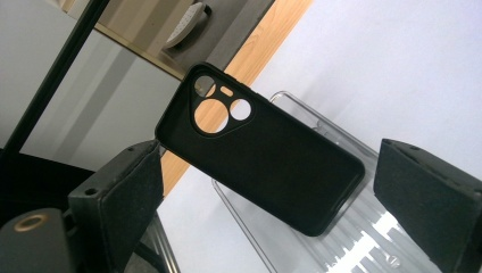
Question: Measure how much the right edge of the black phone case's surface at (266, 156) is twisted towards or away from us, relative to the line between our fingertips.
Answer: 4 deg towards us

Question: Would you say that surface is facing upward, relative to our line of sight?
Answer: nope

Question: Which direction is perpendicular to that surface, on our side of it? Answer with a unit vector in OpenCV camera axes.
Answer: x=-0.07, y=0.11, z=-0.99

